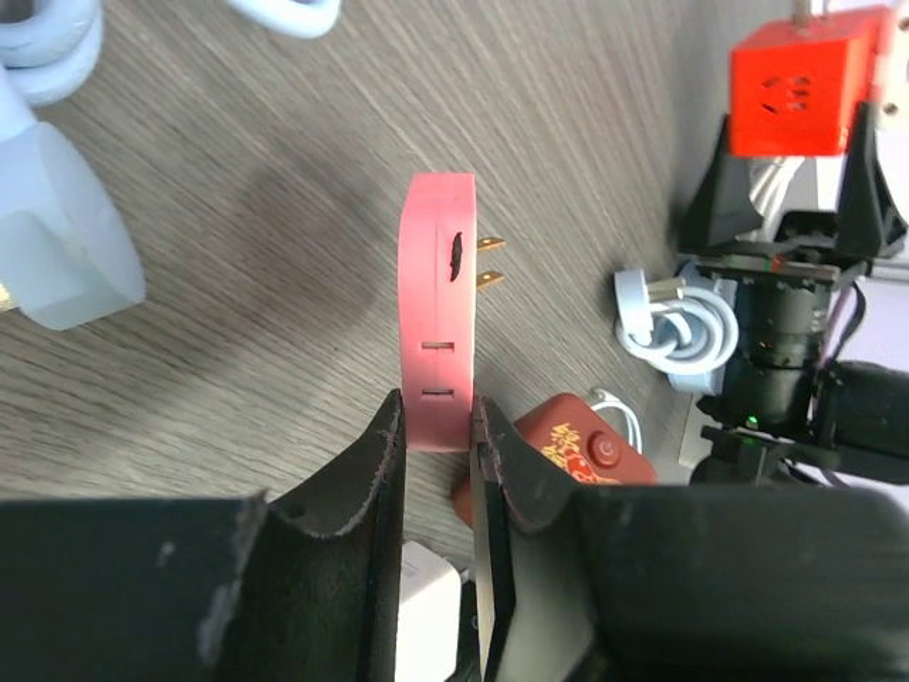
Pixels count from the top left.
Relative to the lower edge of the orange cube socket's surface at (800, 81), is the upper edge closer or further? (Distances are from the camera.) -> closer
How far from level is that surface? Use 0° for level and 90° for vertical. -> 88°
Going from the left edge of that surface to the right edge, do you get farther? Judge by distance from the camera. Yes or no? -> no
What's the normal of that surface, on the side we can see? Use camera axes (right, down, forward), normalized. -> x=-0.67, y=0.50, z=-0.56
